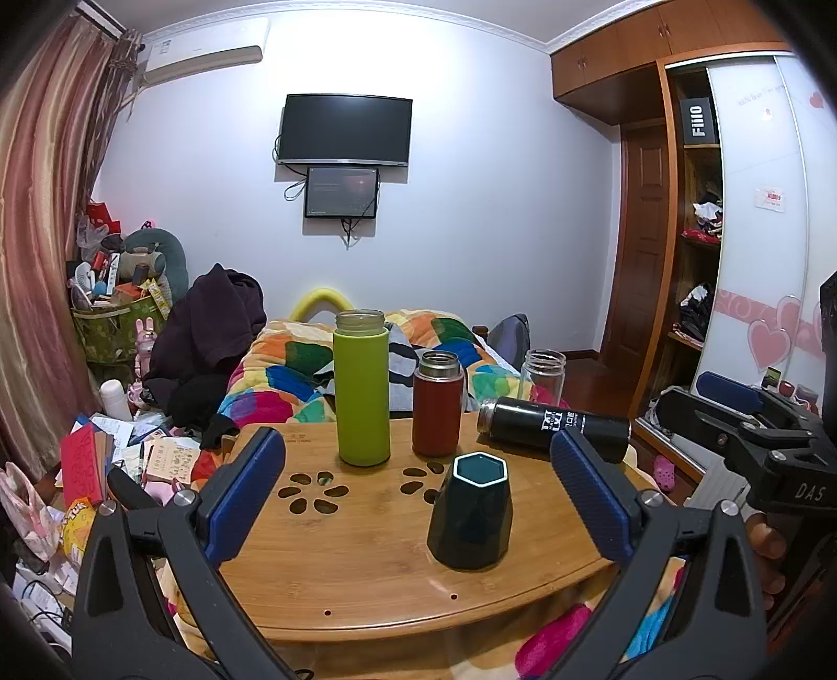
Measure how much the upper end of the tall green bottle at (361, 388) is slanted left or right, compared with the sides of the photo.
0°
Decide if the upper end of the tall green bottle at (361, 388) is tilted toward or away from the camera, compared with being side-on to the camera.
toward
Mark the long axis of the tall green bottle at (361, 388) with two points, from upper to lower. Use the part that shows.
(362, 309) and (362, 466)
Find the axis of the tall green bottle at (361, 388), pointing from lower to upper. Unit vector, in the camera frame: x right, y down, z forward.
x=0.07, y=-0.97, z=-0.24
